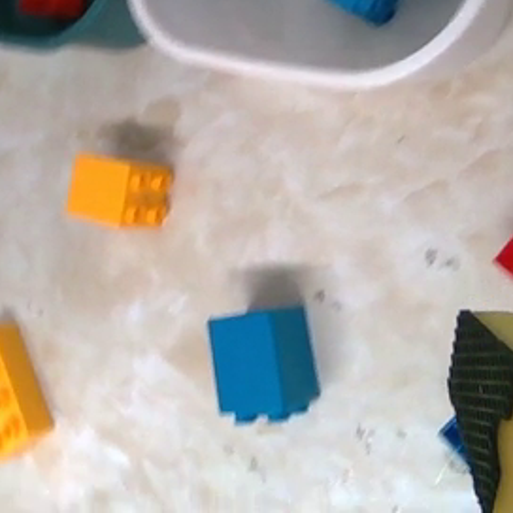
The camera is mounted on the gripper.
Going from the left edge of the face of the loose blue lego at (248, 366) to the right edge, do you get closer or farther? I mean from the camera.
closer
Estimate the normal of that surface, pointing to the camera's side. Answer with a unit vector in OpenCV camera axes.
x=-0.53, y=0.03, z=-0.85
